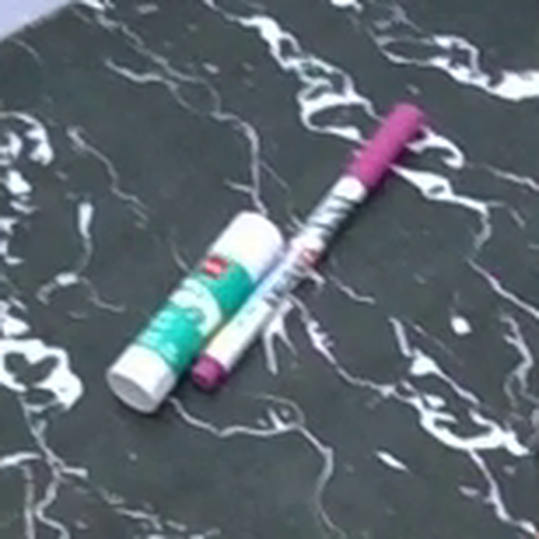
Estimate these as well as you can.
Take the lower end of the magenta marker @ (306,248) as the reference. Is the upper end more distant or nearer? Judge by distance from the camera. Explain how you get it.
Ends: upper (415,107); lower (199,388)
Axis, lower to upper (right, down, forward): x=0.53, y=-0.68, z=0.50
Result: More distant
